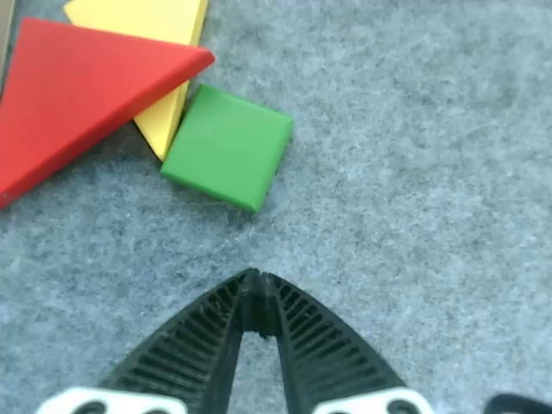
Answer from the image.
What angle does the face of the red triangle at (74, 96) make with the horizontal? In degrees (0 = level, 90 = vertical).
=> 6 degrees
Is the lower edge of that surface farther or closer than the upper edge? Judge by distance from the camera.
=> closer
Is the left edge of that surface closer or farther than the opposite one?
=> farther
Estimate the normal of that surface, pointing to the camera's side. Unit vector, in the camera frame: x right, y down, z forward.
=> (-0.11, -0.10, -0.99)
